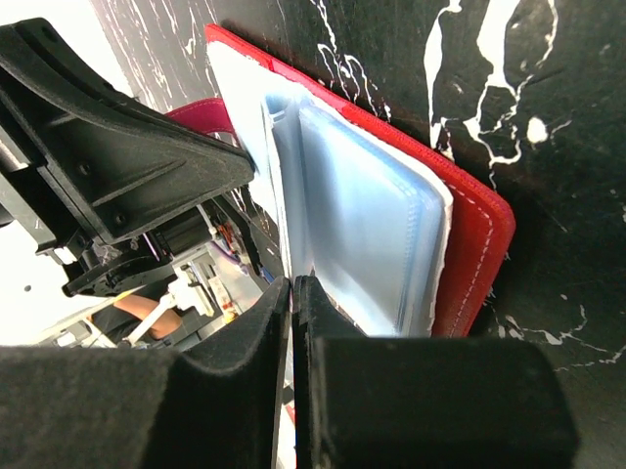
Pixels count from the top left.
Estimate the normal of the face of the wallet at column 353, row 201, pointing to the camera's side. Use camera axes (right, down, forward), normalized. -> x=-0.85, y=0.41, z=-0.33
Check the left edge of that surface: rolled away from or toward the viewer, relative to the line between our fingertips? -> away
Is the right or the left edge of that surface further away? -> left
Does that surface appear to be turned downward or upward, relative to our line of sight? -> down
